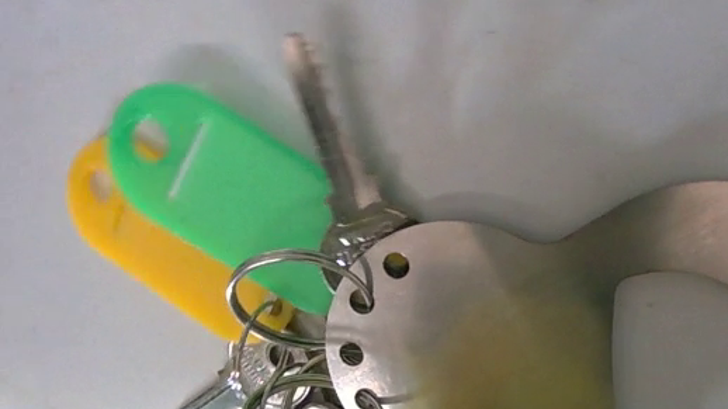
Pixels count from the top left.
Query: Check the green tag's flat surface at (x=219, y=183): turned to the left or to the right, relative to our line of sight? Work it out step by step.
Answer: Normal (right, down, forward): x=-0.20, y=0.01, z=-0.98
Result: to the left
